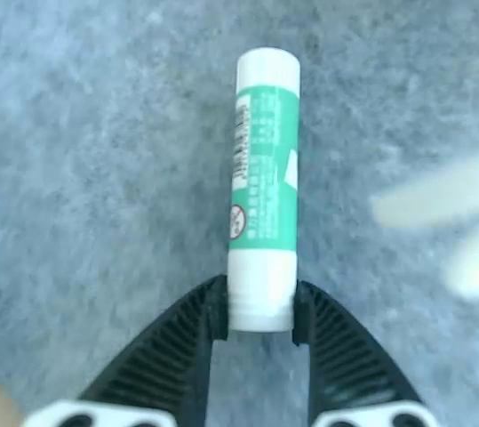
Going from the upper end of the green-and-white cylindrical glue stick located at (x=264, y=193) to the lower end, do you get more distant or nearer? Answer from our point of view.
Nearer.
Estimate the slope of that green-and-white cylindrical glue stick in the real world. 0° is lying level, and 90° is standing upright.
3°.
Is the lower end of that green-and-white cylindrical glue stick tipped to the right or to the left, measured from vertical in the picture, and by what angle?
To the left by 3°.
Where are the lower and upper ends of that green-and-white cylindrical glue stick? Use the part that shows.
(x=258, y=332) and (x=271, y=48)
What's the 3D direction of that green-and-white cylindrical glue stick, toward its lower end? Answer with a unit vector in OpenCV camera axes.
(-0.05, 1.00, -0.08)
